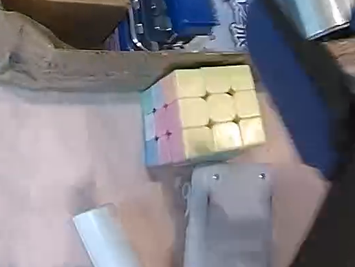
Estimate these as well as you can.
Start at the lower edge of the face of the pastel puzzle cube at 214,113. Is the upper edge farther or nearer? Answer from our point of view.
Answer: Farther.
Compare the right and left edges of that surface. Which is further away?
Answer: Right.
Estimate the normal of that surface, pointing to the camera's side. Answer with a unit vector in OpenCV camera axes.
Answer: x=0.43, y=-0.18, z=-0.89
